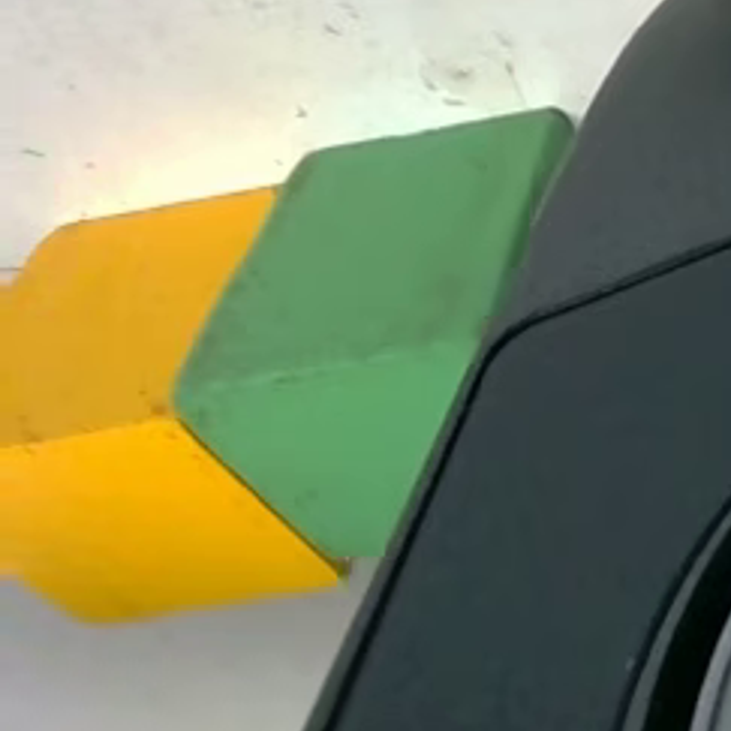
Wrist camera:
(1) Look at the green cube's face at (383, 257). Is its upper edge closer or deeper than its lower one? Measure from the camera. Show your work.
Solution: Normal (right, down, forward): (-0.51, -0.53, -0.68)
Result: deeper
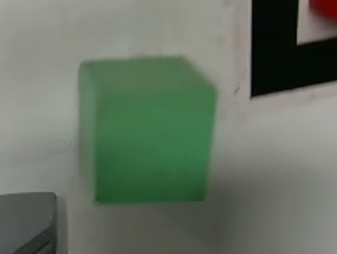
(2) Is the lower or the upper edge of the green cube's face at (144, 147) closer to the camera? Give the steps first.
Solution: Normal (right, down, forward): (0.23, 0.34, -0.91)
Result: upper
